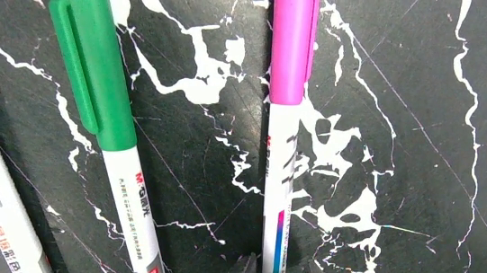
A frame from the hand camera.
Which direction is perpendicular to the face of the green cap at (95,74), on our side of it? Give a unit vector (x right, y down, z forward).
(0.35, 0.26, -0.90)

